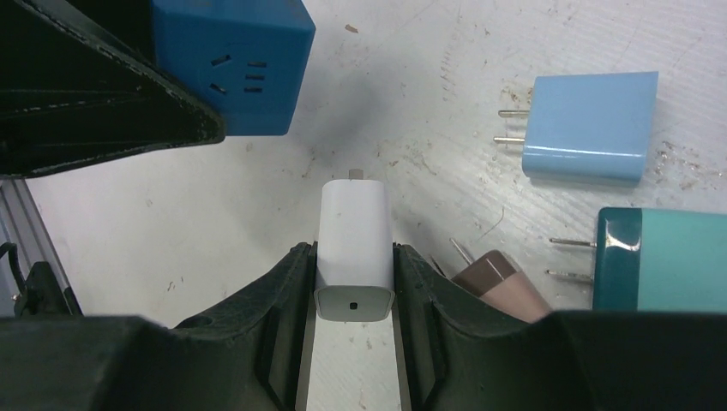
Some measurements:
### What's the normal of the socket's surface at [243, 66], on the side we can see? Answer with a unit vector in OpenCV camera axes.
x=0.38, y=0.74, z=-0.56

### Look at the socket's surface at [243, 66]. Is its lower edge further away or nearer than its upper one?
further away

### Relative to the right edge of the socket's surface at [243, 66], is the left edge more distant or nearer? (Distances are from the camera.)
nearer

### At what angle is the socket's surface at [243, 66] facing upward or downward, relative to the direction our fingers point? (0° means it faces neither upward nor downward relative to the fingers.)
3° down

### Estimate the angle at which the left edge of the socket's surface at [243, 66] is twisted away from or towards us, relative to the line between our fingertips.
22° towards

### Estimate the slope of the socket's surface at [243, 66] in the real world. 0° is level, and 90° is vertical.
80°

